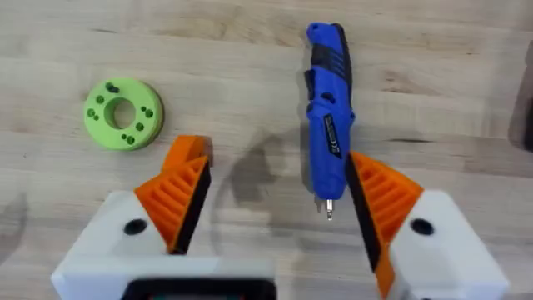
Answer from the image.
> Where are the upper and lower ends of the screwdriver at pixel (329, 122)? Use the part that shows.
(328, 21) and (329, 219)
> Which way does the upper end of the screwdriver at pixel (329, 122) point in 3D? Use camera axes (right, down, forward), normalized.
x=0.01, y=-1.00, z=0.07
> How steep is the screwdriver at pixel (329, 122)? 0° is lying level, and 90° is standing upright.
3°.
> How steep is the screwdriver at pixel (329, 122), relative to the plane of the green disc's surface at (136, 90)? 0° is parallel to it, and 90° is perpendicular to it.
3°.
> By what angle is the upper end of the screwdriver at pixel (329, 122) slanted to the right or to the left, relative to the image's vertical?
0°.
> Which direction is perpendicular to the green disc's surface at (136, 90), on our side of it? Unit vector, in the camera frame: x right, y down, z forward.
x=-0.02, y=-0.01, z=-1.00
